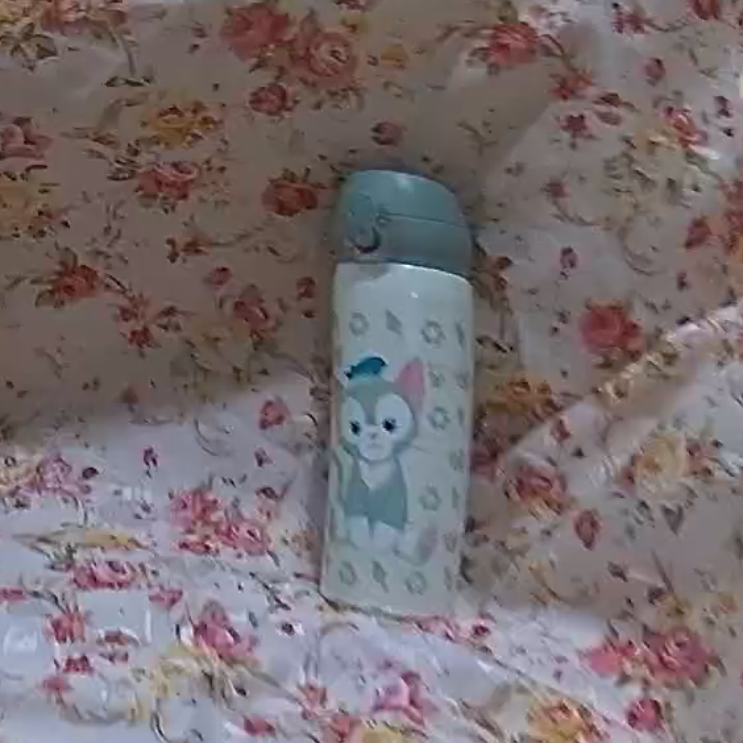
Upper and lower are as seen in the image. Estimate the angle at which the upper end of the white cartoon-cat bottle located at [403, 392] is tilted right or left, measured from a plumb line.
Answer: Left by 3°.
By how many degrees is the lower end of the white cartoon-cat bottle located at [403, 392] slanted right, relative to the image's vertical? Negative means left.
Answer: -2
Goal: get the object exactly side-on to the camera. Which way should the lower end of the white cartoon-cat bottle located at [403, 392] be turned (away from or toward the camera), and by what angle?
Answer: 0°.
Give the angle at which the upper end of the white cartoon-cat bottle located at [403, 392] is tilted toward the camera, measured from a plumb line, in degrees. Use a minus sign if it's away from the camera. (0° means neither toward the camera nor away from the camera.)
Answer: -18
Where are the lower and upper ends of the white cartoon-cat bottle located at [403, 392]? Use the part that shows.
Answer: [388, 614] and [400, 171]
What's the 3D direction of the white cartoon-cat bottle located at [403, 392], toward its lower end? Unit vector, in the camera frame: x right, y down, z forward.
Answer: (-0.07, 1.00, -0.02)
